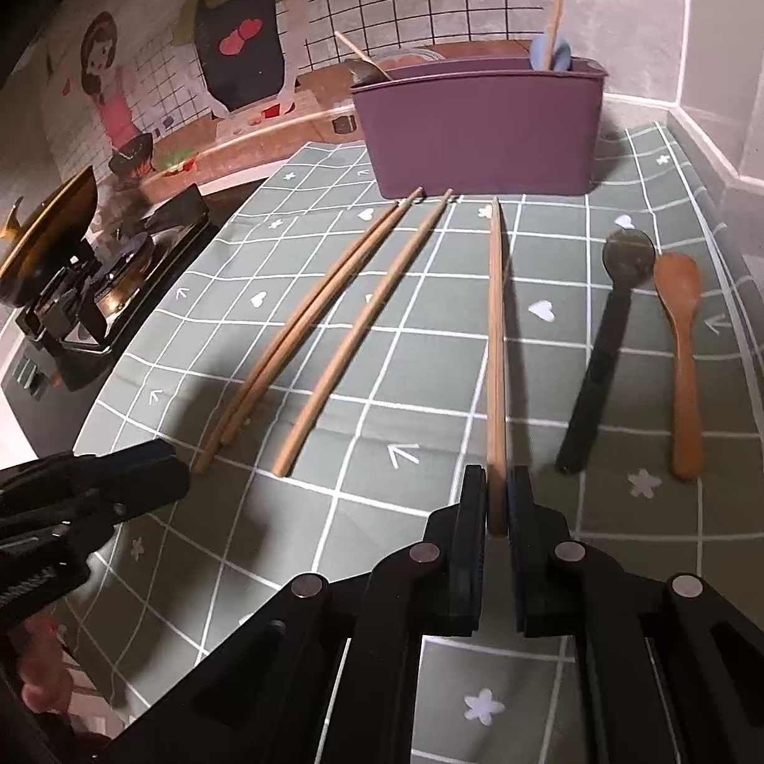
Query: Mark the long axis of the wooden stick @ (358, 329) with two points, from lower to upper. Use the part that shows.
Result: (279, 476) and (453, 191)
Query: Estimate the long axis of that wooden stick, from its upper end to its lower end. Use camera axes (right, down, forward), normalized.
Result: [-0.41, 0.80, -0.43]
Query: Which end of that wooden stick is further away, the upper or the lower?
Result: Upper.
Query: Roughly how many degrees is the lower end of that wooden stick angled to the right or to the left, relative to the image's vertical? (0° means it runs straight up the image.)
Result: 31° left.
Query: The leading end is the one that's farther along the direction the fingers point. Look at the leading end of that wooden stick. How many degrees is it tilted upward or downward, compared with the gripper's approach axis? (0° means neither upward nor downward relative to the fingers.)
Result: 41° up.
